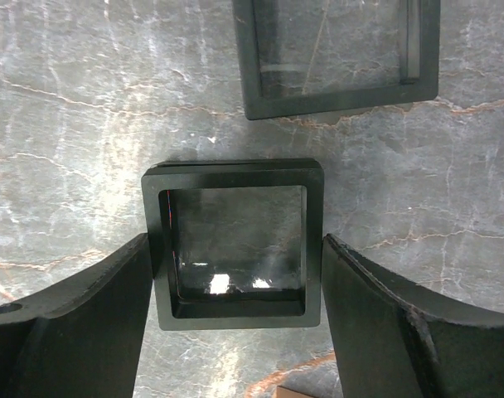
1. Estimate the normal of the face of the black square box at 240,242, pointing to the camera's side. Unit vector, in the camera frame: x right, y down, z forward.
(-0.03, 0.25, -0.97)
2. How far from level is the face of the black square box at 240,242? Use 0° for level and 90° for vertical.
2°
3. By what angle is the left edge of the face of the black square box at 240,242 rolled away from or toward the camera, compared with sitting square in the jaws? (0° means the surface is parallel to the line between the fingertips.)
away by 3°
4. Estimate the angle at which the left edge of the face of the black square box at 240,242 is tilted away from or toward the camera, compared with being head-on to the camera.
away by 4°
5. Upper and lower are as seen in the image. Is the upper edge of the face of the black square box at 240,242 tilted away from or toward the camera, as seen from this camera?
toward
